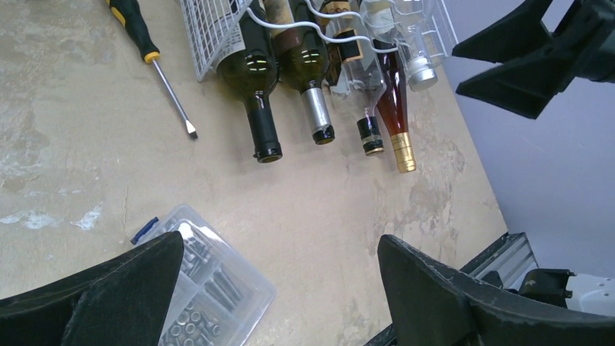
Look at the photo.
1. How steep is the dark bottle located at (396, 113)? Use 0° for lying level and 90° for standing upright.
11°.
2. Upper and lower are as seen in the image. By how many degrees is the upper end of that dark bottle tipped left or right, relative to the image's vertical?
7° left.
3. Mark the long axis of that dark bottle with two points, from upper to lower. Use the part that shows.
(389, 50) and (403, 172)
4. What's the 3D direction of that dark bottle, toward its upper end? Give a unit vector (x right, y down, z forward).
x=-0.11, y=-0.99, z=0.04
